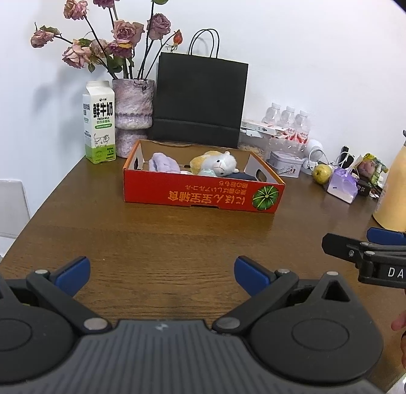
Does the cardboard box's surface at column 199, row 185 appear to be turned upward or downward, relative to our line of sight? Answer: Down
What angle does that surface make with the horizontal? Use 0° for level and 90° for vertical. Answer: 87°
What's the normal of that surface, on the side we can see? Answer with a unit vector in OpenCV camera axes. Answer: x=0.12, y=0.53, z=-0.84
